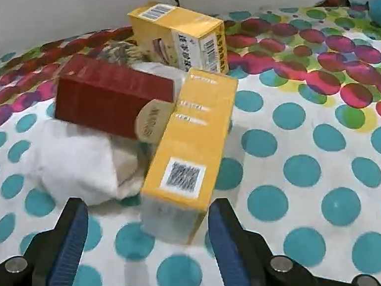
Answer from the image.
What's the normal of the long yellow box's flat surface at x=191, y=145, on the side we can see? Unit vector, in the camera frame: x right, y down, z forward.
(0.11, -0.57, -0.81)
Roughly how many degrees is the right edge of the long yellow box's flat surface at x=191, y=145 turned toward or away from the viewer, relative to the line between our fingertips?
0 degrees
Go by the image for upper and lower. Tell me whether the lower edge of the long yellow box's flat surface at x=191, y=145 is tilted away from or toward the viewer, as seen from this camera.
toward the viewer
